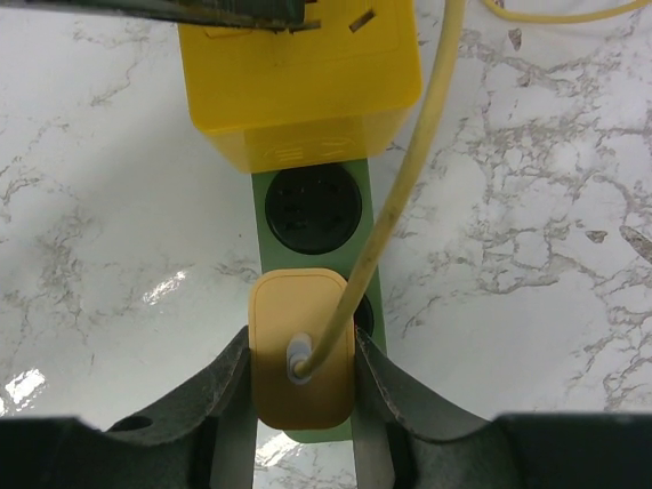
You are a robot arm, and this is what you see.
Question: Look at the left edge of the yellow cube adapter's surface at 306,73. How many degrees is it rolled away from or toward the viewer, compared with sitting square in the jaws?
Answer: 3 deg away

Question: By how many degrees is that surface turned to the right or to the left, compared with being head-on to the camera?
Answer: 3 deg left

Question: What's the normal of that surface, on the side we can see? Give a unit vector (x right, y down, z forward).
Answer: x=0.00, y=0.03, z=-1.00

